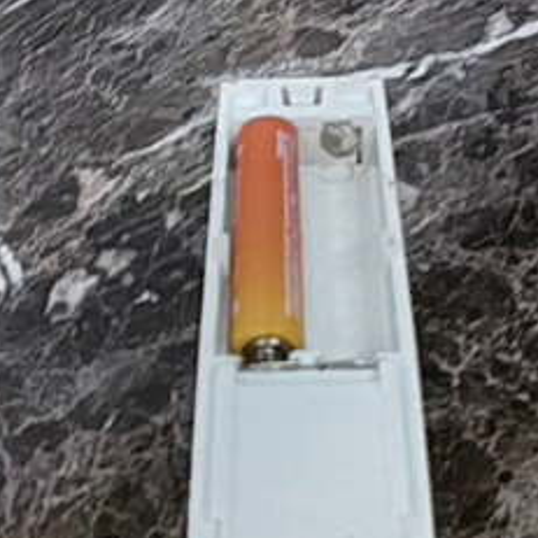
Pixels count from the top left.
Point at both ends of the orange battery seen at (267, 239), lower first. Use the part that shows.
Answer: (270, 361) and (263, 117)
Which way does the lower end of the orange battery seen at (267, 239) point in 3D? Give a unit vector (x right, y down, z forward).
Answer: (0.02, 0.79, -0.61)
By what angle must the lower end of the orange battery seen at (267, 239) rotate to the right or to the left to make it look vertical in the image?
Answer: turn it 2° to the left
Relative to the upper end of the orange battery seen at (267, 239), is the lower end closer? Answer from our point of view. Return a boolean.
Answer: true
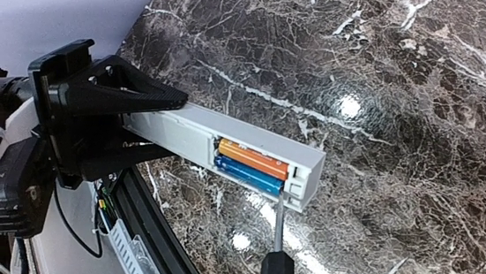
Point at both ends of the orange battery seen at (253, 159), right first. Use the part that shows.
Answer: (288, 174) and (218, 145)
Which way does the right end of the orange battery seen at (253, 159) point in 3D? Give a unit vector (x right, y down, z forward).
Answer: (0.83, 0.32, -0.46)
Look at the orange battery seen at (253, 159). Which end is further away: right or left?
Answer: the left end
